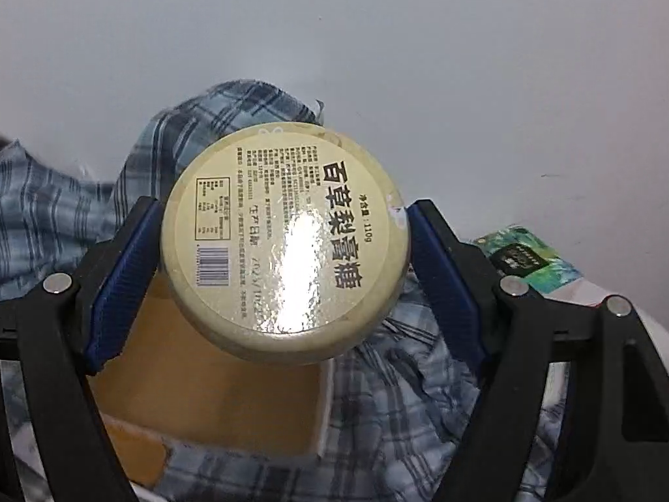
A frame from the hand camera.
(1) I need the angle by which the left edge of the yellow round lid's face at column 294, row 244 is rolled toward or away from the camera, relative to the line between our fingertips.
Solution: 3 deg away from the camera
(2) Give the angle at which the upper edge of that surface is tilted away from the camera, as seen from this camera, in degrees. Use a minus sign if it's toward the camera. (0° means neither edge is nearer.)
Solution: 20
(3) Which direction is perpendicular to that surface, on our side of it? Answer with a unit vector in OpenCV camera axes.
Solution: [0.07, -0.32, -0.94]
